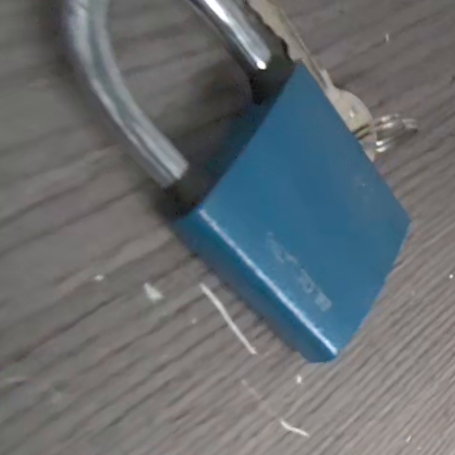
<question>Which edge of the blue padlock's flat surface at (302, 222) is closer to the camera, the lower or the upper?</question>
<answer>lower</answer>
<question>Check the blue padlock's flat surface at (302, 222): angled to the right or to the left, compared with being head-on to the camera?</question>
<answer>right</answer>
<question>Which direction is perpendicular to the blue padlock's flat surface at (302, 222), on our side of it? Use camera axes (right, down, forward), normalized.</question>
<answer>x=0.50, y=-0.19, z=-0.85</answer>
